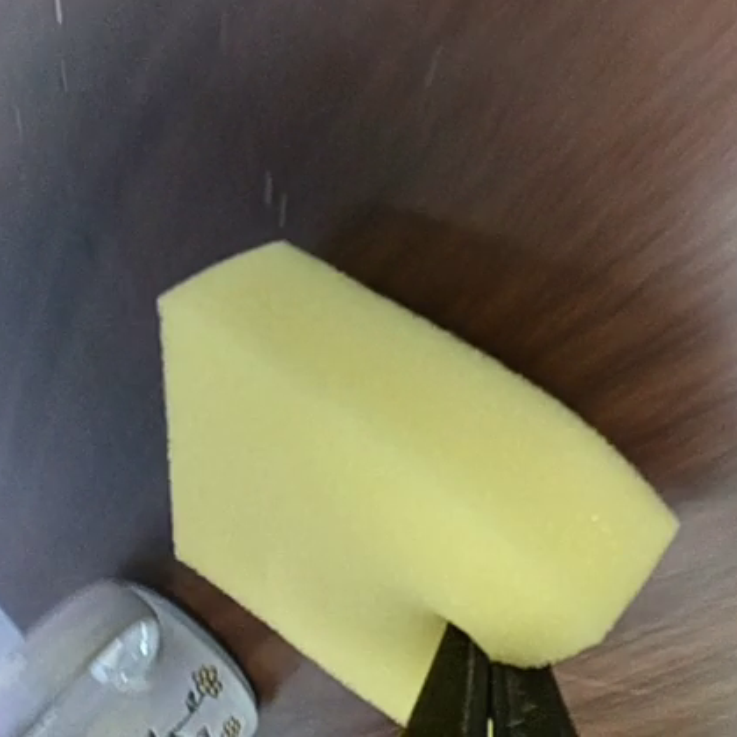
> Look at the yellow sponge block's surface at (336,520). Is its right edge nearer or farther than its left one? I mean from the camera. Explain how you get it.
Normal (right, down, forward): [-0.62, 0.37, -0.69]
Result: nearer
